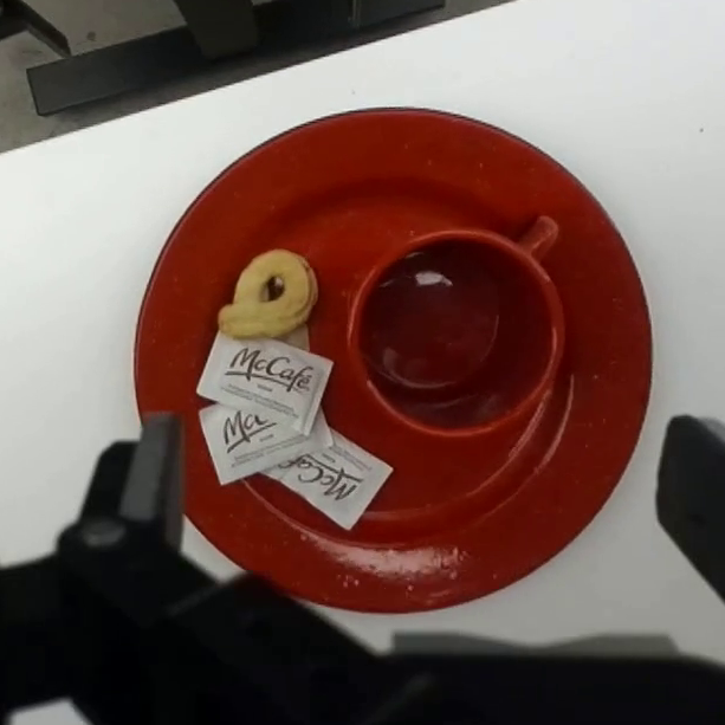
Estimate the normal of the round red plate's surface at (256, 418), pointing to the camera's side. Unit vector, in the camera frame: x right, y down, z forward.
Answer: (0.09, 0.16, -0.98)
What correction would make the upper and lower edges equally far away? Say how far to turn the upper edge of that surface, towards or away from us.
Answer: turn it away from us by 13°
